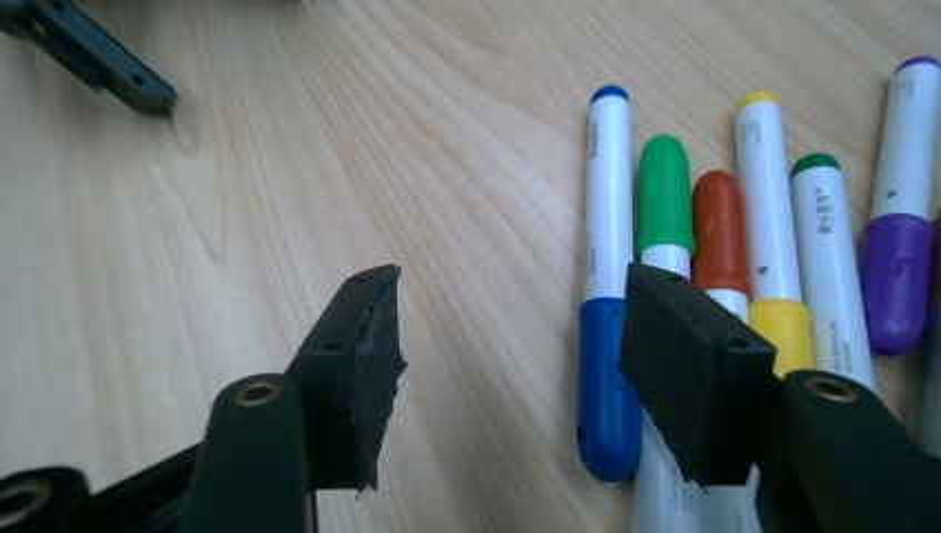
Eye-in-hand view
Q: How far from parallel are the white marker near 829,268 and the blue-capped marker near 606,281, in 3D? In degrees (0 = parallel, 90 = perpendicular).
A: 4 deg
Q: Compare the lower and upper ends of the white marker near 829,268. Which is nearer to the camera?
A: the lower end
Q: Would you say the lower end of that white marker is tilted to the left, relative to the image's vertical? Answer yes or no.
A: no
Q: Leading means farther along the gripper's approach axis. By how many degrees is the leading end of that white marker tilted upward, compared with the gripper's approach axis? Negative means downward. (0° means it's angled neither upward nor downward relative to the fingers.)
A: 44
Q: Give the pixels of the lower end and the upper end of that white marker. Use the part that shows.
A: 847,387 and 812,154
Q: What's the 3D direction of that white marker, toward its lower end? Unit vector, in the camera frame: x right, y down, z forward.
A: [-0.21, 0.86, -0.46]
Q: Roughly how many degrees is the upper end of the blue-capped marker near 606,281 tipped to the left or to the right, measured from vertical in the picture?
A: 1 deg to the right
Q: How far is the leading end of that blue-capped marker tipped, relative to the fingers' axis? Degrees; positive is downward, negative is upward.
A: -45
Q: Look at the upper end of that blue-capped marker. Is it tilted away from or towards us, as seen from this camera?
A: away from us
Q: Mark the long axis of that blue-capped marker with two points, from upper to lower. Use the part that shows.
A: 610,87 and 601,479
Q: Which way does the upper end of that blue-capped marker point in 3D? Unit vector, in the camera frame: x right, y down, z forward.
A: [0.15, -0.88, 0.46]
